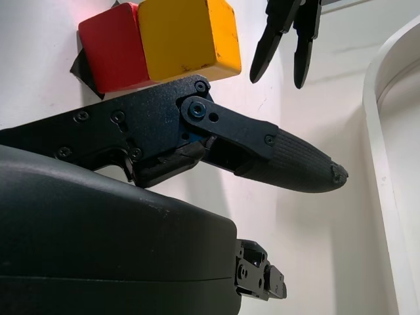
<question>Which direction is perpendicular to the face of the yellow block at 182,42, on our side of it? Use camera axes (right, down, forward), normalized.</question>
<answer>x=-0.40, y=0.19, z=-0.90</answer>
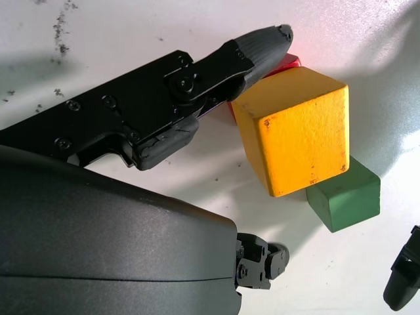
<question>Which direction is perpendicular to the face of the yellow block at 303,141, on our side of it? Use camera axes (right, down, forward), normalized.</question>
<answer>x=0.17, y=0.46, z=-0.87</answer>
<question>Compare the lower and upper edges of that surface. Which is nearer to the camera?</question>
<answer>upper</answer>
